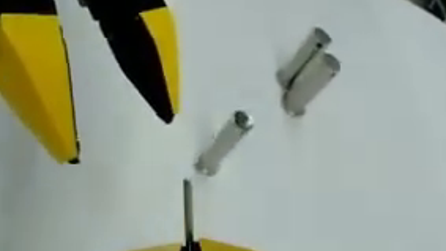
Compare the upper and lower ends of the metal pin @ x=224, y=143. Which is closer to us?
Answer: The upper end
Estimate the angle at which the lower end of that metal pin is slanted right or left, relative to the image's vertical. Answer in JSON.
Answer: {"direction": "left", "degrees": 39}
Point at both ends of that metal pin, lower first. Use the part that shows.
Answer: x=200, y=173 and x=247, y=114
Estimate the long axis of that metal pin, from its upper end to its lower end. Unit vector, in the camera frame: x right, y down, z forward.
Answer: (-0.38, 0.53, 0.75)
